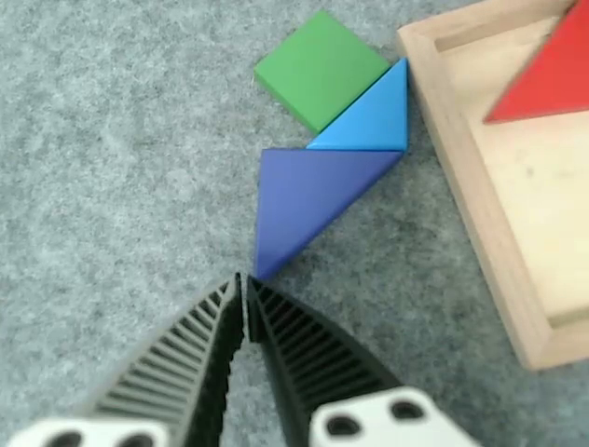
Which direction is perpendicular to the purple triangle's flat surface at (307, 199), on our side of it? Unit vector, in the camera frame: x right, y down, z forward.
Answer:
x=-0.07, y=-0.20, z=-0.98
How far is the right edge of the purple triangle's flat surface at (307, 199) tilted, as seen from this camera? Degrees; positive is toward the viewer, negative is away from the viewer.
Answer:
2
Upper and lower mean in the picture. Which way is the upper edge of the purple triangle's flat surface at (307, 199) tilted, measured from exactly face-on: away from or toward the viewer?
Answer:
Away.
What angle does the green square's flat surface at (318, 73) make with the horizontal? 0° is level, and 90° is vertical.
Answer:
1 degree.
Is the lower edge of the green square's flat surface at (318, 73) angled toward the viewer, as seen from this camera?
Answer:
Yes.
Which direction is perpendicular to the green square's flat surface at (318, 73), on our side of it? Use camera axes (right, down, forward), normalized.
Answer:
x=-0.09, y=-0.22, z=-0.97
